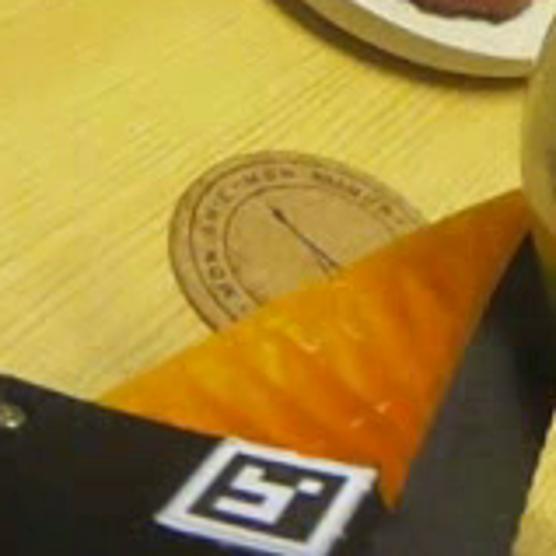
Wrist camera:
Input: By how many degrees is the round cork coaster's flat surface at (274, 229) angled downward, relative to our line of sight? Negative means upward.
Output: -30
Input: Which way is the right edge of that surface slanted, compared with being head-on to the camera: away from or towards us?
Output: away from us
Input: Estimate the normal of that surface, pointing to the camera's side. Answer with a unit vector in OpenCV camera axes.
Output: x=0.18, y=-0.45, z=-0.88
